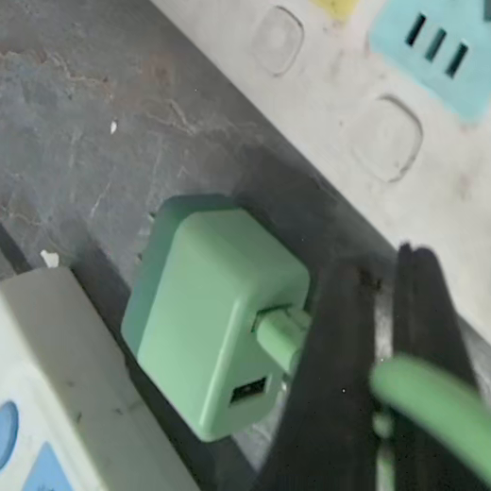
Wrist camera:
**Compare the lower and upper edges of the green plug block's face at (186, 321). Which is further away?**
Lower

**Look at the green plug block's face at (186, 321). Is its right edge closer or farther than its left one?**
Closer

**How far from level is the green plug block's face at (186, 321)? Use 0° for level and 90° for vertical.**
4 deg

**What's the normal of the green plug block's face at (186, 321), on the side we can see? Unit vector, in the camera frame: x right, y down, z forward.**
[-0.70, 0.09, -0.71]

